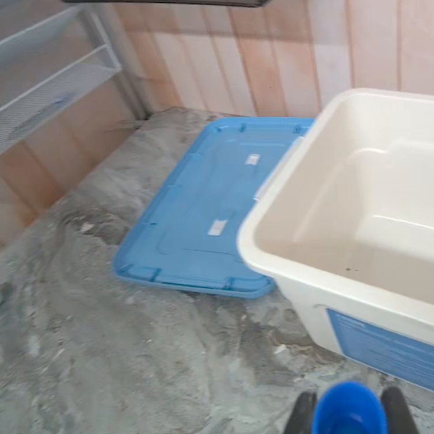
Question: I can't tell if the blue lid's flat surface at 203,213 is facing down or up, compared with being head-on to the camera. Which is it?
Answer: Up

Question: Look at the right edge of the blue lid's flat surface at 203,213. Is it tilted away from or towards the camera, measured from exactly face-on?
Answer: Towards the camera

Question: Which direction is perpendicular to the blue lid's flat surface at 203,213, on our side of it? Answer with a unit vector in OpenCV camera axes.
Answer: [-0.34, -0.67, -0.66]

